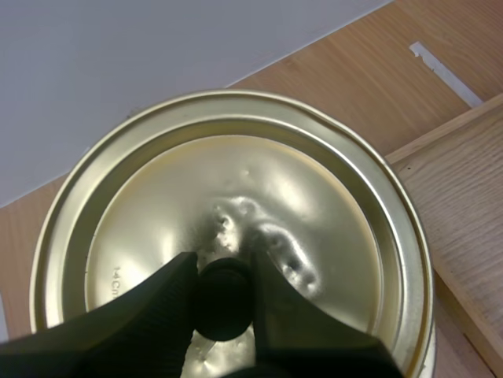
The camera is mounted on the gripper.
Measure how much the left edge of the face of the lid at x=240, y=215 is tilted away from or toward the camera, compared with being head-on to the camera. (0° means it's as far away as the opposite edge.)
5 deg away from the camera
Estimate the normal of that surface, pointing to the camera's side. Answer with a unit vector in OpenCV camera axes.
x=-0.04, y=-0.08, z=-1.00
